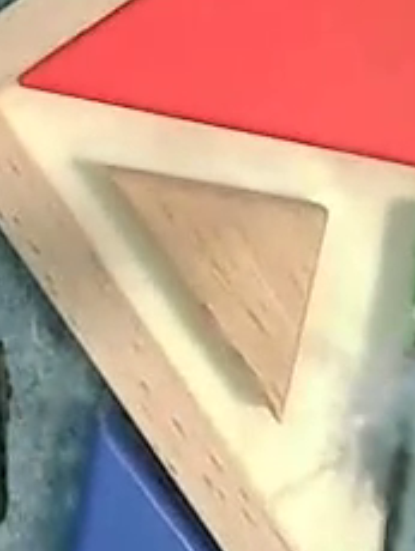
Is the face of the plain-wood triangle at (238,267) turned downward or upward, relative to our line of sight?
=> down
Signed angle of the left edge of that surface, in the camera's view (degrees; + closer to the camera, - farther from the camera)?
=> 4
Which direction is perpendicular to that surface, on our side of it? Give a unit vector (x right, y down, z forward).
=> [0.03, 0.19, -0.98]
